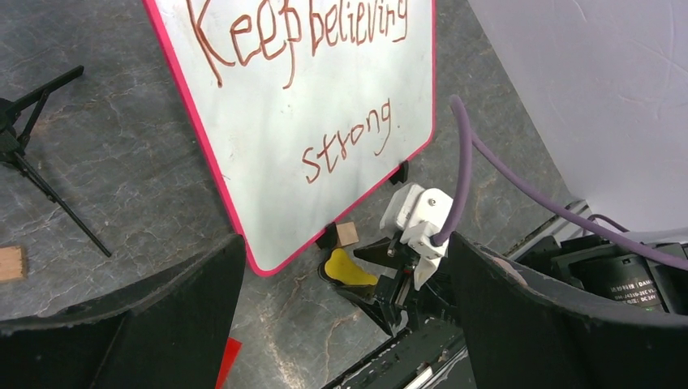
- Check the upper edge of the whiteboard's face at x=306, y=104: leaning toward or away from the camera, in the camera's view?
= toward the camera
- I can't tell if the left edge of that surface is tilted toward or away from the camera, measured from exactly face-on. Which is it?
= toward the camera
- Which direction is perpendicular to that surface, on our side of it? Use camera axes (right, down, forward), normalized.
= (0.76, 0.26, -0.59)
